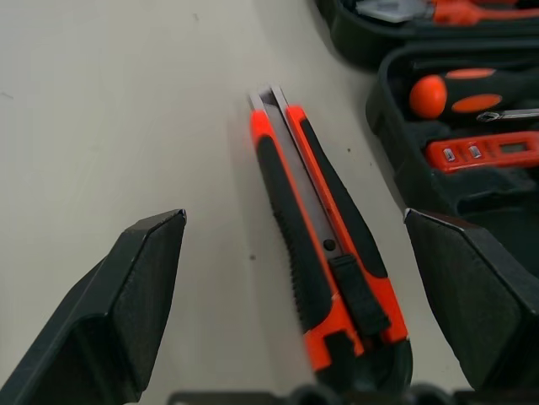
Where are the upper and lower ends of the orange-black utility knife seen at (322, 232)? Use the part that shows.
(267, 88) and (382, 395)
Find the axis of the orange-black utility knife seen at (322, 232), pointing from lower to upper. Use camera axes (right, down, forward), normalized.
x=-0.25, y=-0.83, z=0.51
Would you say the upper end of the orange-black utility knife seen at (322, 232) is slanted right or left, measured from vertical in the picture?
left
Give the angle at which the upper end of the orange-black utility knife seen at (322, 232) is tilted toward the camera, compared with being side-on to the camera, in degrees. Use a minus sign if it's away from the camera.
-28
